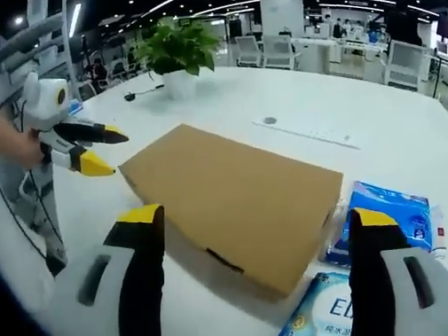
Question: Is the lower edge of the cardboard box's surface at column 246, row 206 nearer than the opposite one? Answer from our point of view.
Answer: yes

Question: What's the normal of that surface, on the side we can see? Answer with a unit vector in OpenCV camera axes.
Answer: (-0.17, -0.74, -0.65)

